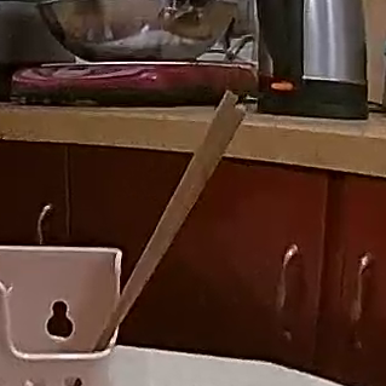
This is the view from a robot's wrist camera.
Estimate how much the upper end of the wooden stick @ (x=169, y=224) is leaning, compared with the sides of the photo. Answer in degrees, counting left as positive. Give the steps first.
Ends: upper (x=240, y=96); lower (x=96, y=352)
Result: -29
